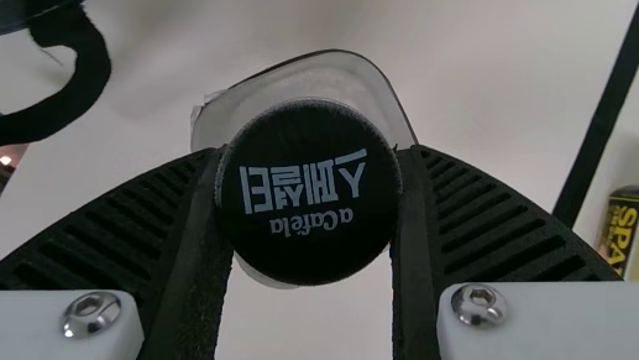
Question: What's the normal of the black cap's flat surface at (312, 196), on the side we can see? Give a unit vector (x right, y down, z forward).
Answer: [-0.01, 0.18, -0.98]

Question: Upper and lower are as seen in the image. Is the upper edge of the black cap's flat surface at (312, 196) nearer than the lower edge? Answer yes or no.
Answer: Yes

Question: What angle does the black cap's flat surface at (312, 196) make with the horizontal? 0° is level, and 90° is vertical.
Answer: 10 degrees

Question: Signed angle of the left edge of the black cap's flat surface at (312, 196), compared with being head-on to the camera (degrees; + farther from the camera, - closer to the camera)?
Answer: 1

